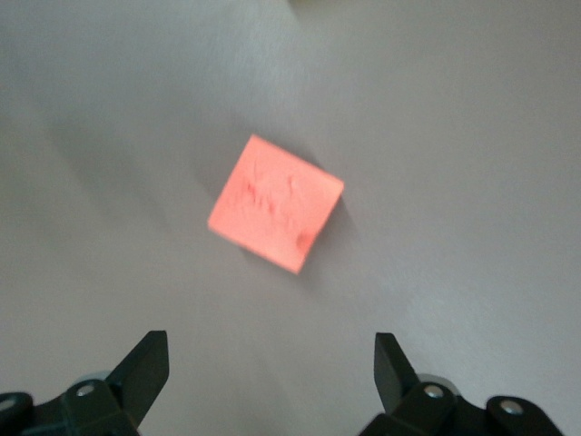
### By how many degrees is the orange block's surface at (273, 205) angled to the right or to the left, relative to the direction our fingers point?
3° left

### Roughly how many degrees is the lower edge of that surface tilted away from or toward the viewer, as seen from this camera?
2° away

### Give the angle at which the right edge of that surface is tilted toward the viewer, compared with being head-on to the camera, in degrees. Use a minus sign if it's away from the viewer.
7

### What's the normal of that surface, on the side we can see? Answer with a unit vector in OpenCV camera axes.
(-0.07, 0.07, -1.00)

